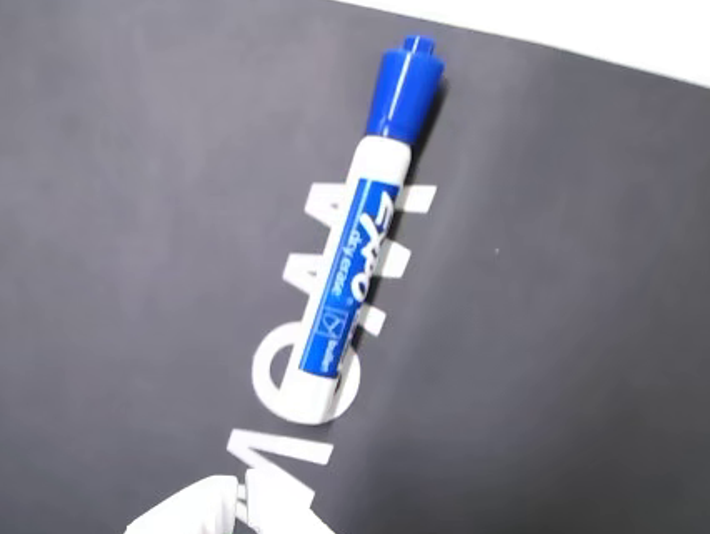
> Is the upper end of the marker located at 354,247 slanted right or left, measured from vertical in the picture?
Right.
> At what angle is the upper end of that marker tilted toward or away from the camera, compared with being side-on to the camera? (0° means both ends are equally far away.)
2 degrees toward.
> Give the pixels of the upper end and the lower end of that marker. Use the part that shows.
423,36 and 297,420
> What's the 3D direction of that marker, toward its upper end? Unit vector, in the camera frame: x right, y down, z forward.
x=0.29, y=-0.96, z=-0.06
